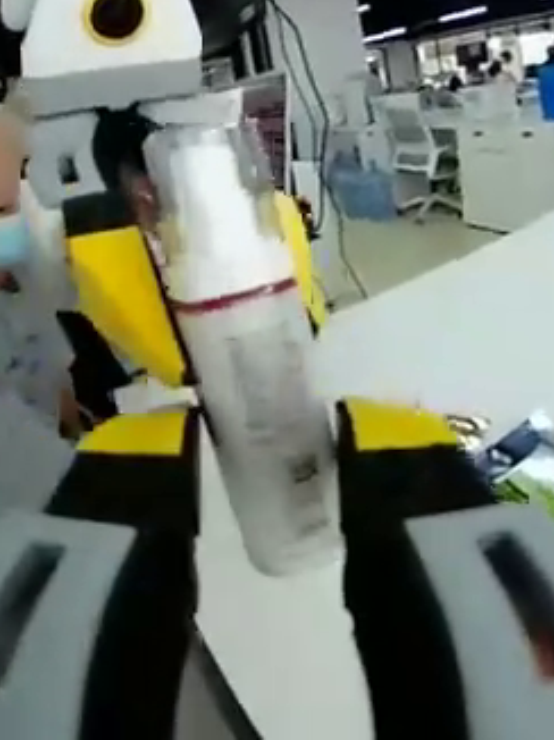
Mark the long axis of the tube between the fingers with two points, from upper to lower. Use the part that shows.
(195,122) and (306,569)

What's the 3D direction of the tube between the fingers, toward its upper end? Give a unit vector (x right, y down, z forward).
x=-0.22, y=-0.93, z=-0.31

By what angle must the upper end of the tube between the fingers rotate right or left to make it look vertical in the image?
Turn it right by 14 deg.

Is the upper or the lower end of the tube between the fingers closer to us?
Upper.

